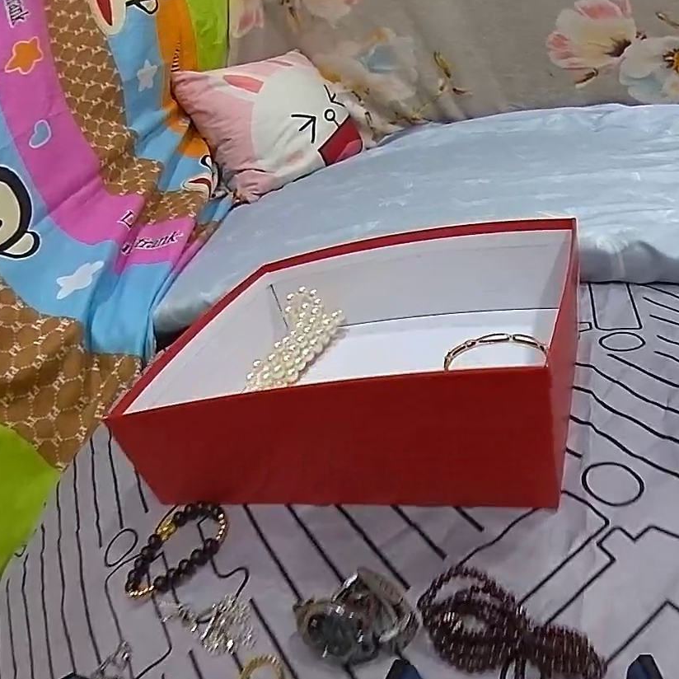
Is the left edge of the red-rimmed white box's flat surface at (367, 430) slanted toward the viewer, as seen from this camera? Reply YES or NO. NO
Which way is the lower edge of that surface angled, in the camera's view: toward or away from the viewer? Away.
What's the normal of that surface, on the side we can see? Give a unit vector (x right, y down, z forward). (-0.37, 0.53, -0.76)
